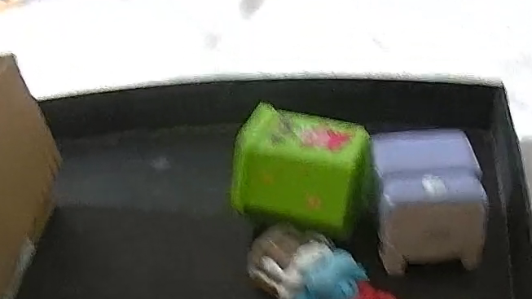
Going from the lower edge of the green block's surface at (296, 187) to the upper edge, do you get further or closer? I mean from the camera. Closer
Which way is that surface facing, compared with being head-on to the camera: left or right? Left
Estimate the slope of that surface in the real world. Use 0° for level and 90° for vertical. 66°
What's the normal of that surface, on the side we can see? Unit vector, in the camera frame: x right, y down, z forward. [-0.33, 0.17, -0.93]
